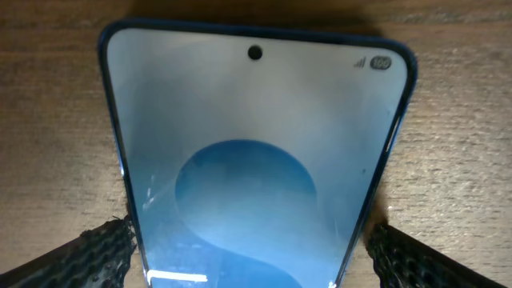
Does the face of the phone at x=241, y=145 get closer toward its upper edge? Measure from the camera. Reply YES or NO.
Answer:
YES
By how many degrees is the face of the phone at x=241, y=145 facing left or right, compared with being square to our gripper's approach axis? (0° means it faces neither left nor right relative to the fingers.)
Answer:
3 degrees left.
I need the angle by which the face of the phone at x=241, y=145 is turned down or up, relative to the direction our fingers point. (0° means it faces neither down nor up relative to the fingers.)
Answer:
3 degrees down.
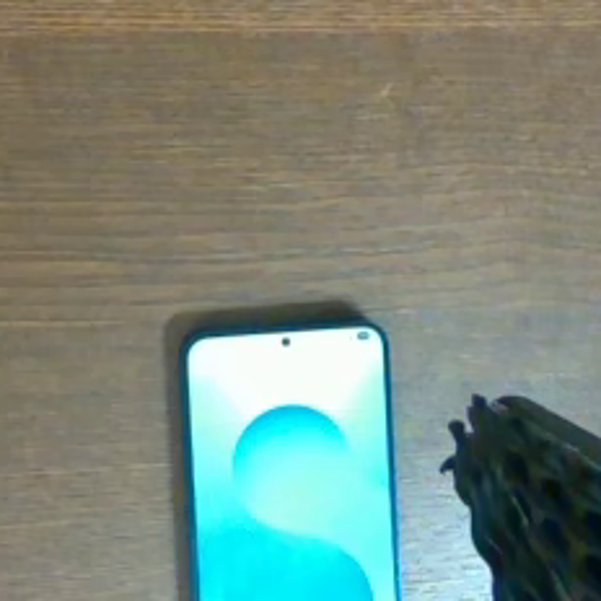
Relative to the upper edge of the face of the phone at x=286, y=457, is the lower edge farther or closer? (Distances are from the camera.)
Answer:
Farther.
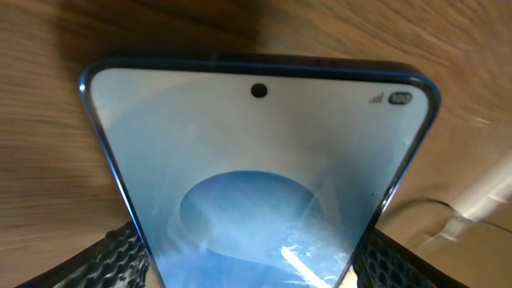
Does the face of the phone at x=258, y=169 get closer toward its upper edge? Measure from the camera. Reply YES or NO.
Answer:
YES
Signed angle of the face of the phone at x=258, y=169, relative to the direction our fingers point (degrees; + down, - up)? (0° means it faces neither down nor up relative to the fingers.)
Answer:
10
